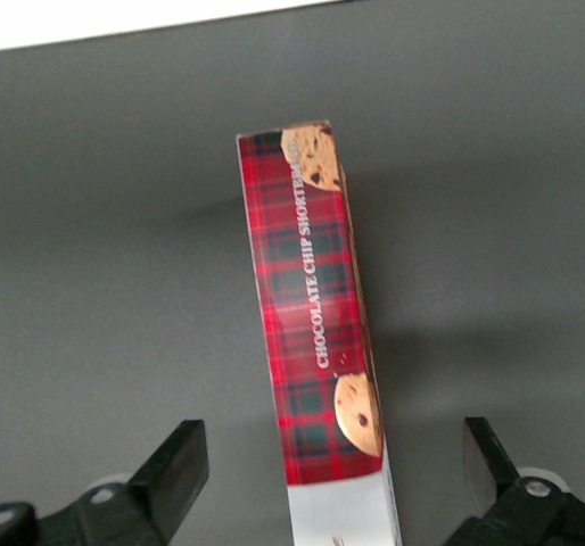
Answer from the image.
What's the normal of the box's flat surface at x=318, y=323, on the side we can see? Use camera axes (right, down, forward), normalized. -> x=-0.16, y=0.00, z=-0.99
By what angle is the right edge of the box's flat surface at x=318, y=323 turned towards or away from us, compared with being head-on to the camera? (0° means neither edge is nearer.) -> Towards us by 6 degrees.
